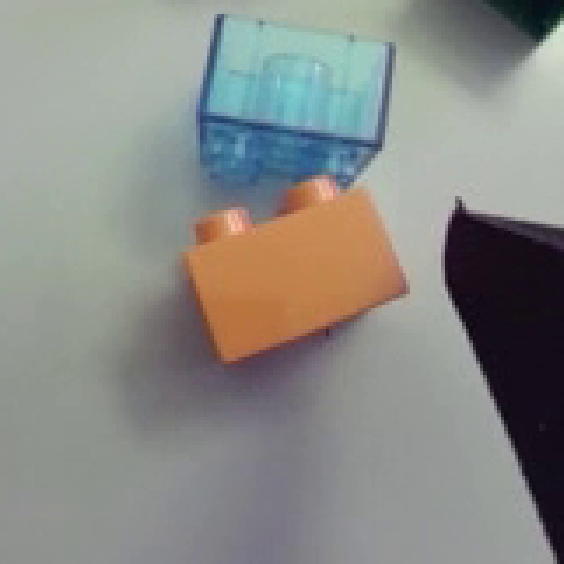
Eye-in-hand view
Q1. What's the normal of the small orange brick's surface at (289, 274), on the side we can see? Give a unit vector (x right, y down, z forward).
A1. x=0.08, y=-0.06, z=-0.99

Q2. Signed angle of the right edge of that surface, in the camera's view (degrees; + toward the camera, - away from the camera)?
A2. -5

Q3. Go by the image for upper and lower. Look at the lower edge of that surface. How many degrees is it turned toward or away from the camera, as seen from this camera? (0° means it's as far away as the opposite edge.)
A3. 4° toward

